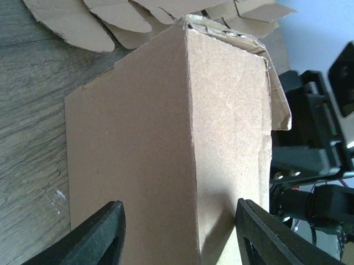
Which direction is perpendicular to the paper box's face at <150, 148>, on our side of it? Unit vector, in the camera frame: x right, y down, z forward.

(-0.75, 0.02, -0.66)

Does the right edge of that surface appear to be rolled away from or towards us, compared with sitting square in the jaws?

towards

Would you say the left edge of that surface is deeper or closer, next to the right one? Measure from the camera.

deeper

